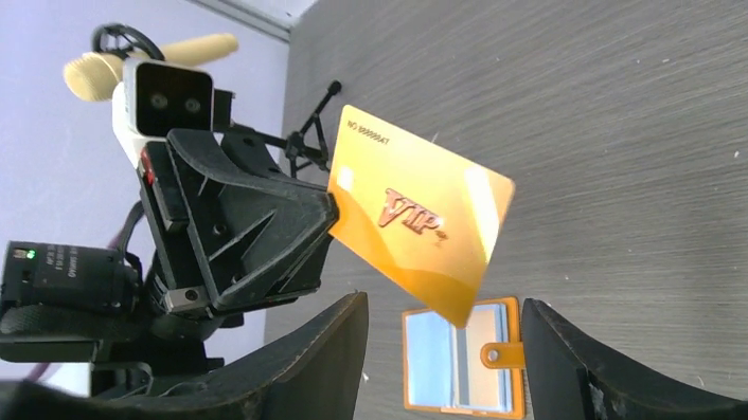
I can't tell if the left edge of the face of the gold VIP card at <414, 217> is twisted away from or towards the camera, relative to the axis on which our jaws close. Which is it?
Away from the camera

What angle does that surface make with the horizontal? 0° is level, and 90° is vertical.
15 deg

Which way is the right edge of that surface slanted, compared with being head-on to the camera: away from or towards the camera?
Towards the camera

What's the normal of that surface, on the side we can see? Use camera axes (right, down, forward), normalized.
x=-0.73, y=0.04, z=-0.69

